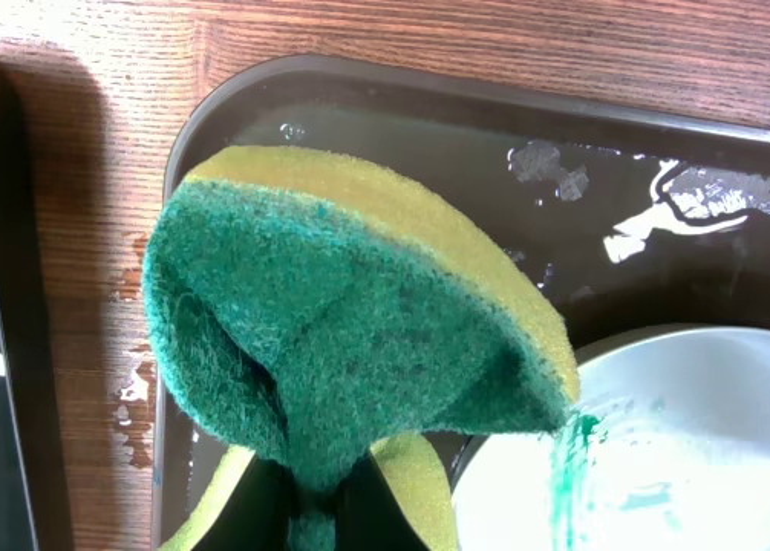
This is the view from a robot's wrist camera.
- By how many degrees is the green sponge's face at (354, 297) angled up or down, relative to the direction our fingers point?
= down by 2 degrees
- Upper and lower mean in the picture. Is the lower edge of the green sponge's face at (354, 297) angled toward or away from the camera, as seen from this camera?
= away from the camera
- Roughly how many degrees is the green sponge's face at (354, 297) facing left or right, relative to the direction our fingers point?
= left by 5 degrees
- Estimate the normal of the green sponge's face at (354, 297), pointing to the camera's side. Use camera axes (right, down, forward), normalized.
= x=0.03, y=0.47, z=-0.88
